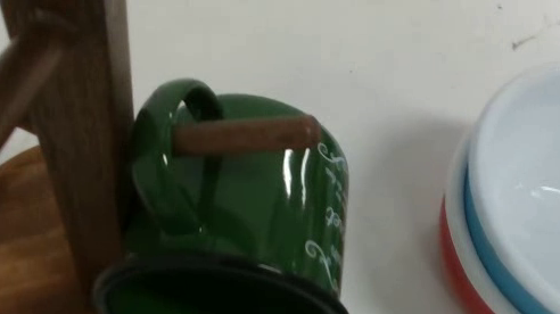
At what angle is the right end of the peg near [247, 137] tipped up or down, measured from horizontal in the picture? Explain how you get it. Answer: Ends: right [320, 131]; left [173, 143]
Result: 5 deg up
